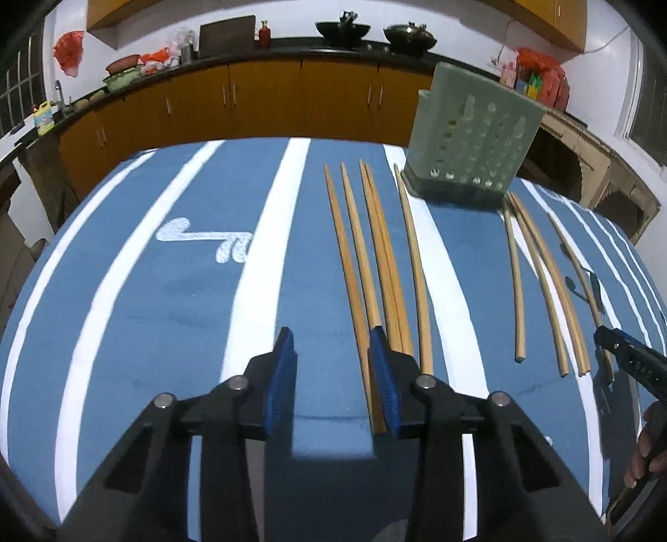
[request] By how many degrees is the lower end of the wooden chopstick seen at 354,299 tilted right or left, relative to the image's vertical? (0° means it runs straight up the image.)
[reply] Right by 11 degrees
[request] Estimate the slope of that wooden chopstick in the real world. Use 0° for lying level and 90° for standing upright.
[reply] 1 degree
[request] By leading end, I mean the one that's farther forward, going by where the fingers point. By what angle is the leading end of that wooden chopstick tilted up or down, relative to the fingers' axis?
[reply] Up by 35 degrees
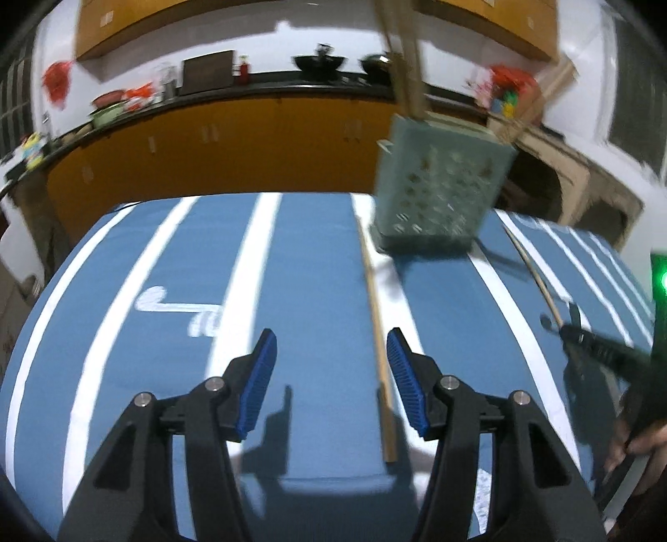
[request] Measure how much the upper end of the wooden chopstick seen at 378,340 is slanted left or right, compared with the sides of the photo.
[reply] Left by 8 degrees
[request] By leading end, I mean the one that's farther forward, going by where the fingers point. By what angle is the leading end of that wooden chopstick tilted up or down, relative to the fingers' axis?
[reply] Up by 28 degrees
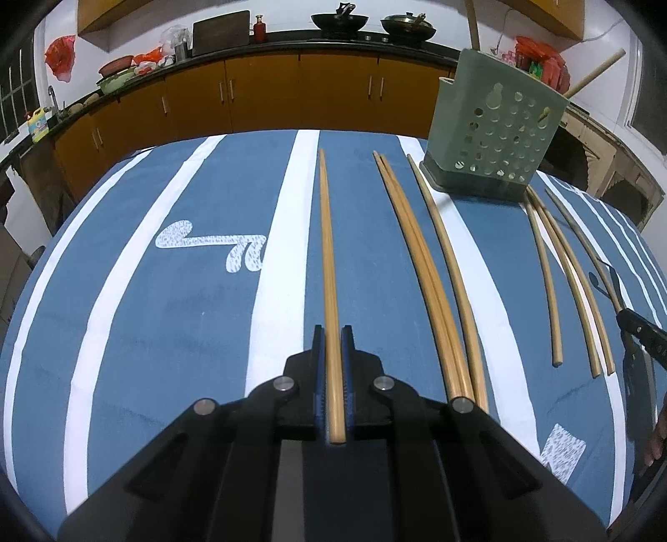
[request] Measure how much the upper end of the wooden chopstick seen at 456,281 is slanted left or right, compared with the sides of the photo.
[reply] Left by 16 degrees
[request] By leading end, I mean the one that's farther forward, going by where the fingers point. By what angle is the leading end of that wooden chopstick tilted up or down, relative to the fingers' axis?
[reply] Up by 36 degrees
